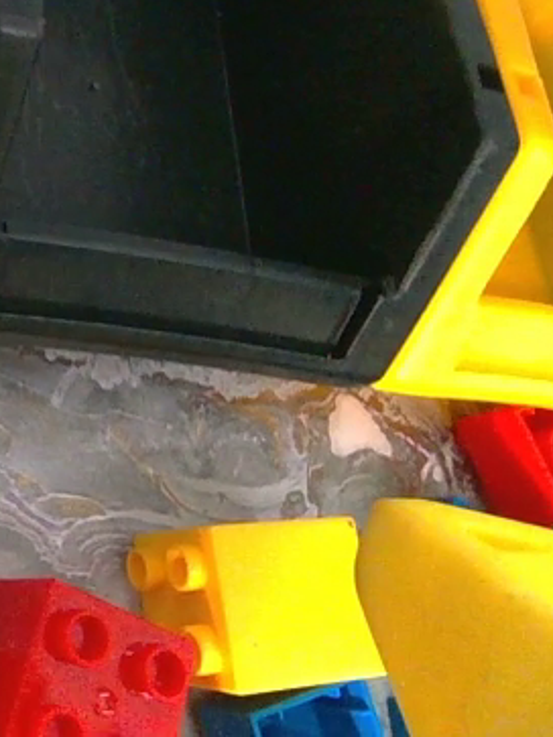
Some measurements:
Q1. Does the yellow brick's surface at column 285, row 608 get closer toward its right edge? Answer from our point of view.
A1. no

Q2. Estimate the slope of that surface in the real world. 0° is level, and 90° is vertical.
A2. 1 deg

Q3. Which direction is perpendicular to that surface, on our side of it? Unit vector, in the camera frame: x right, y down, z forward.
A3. (0.62, -0.26, -0.74)

